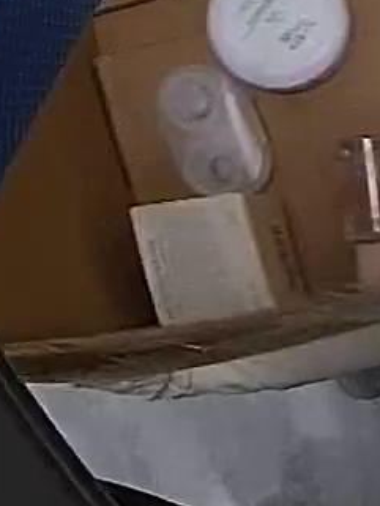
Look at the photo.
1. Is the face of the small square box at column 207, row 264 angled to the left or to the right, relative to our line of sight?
left
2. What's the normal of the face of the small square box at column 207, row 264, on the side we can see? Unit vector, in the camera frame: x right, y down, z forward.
(-0.32, 0.02, -0.95)
